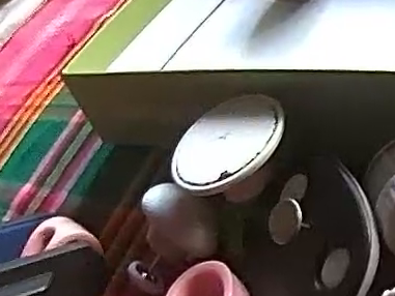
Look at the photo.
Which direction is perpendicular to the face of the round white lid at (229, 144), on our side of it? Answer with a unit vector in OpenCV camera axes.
x=-0.50, y=-0.68, z=-0.54
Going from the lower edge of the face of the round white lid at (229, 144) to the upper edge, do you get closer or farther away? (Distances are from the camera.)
farther away
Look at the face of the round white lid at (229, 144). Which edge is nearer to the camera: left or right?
right
